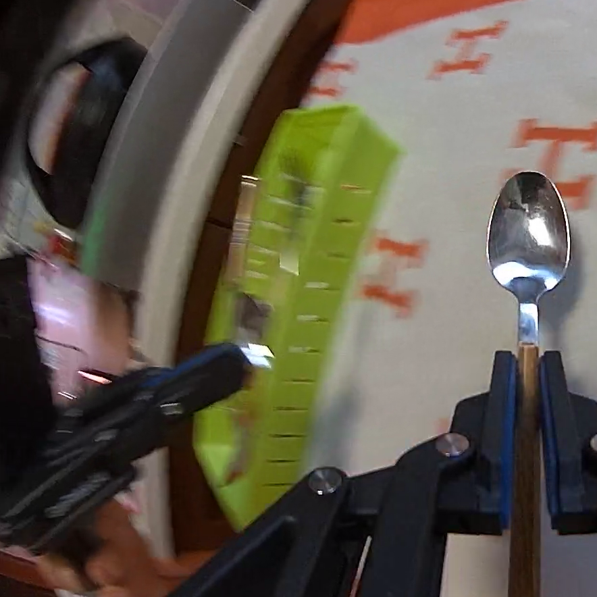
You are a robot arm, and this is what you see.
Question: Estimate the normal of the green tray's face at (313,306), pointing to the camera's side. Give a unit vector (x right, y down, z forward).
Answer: (0.49, 0.31, -0.82)

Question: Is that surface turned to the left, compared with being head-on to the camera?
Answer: No

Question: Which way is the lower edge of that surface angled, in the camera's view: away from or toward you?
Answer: Away

